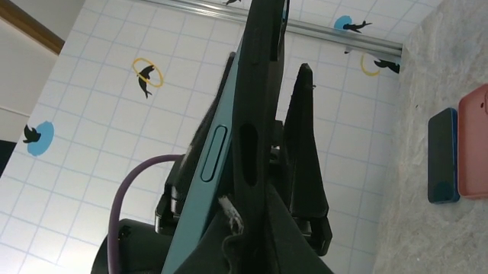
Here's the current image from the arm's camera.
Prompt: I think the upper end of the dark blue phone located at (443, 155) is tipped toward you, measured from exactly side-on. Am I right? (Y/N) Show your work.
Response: Ends: upper (442, 108); lower (443, 205)
Axis, lower to upper (right, down, forward): x=0.25, y=-0.94, z=0.25
Result: N

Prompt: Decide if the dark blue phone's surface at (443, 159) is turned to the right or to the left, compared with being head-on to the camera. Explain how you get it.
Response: Normal (right, down, forward): x=-0.97, y=-0.24, z=0.08
Result: left

